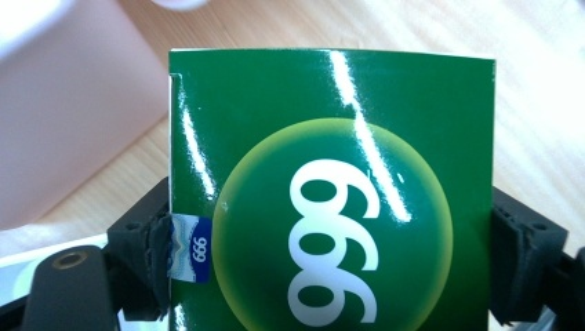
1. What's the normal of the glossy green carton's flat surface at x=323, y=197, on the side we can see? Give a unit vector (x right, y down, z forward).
[-0.01, 0.03, -1.00]
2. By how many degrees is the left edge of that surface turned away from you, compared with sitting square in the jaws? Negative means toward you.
1
